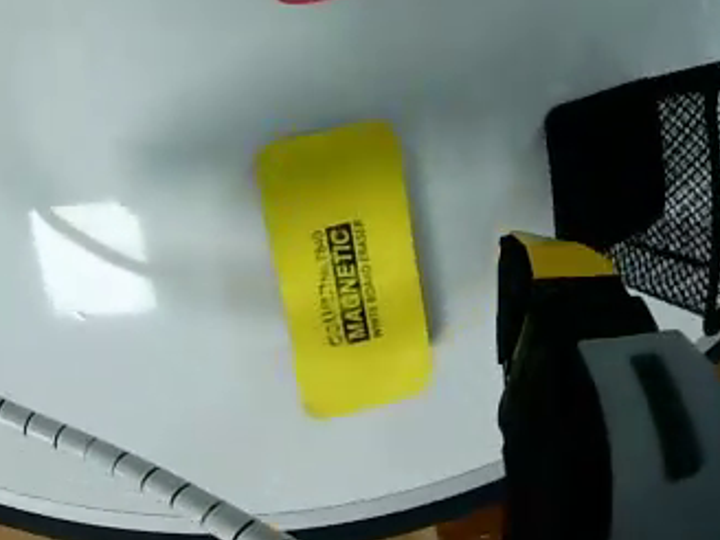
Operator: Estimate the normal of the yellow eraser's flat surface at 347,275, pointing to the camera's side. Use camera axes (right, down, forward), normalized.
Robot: x=0.14, y=0.28, z=-0.95
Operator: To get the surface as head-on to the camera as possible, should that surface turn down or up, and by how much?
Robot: Turn it 17° up.
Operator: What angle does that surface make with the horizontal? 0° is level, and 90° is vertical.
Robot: 2°.
